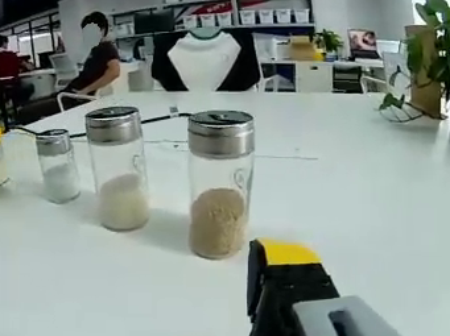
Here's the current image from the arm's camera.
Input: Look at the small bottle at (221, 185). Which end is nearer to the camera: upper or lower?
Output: upper
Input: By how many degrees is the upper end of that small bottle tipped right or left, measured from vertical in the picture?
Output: right by 1°
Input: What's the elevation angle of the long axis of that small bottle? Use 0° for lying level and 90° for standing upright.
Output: 88°
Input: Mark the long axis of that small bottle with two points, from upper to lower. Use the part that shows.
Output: (220, 110) and (217, 258)
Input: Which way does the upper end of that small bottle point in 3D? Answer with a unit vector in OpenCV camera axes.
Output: x=-0.01, y=-0.92, z=-0.40
